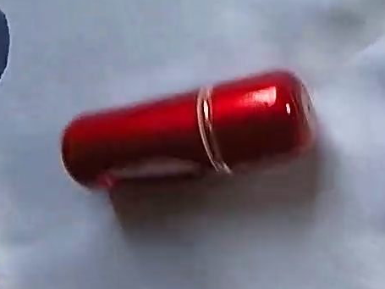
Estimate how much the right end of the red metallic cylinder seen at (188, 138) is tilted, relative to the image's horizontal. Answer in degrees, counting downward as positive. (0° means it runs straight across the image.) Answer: -11
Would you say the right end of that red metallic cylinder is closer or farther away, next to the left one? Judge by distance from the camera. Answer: closer
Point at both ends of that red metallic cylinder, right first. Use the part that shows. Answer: (311, 109) and (62, 157)
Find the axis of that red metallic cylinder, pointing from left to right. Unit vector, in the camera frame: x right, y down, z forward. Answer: [0.90, -0.18, -0.41]
